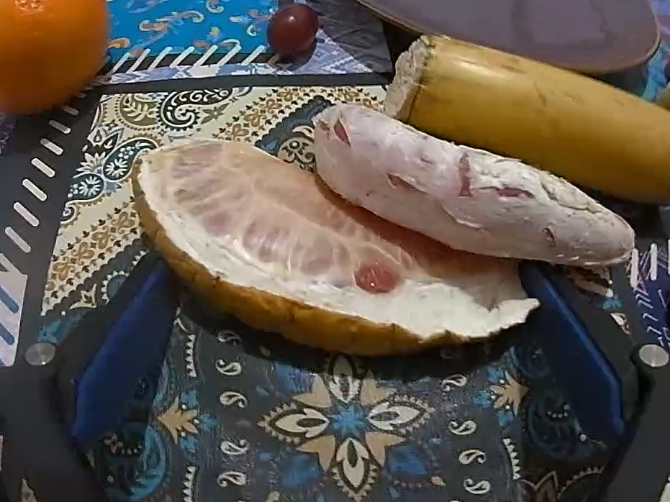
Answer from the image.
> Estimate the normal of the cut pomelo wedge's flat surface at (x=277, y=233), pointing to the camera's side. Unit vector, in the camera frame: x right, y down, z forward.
x=0.11, y=-0.54, z=-0.84
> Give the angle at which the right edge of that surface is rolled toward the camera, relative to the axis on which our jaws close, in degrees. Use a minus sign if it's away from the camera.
-7
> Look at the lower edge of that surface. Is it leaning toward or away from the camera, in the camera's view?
toward the camera
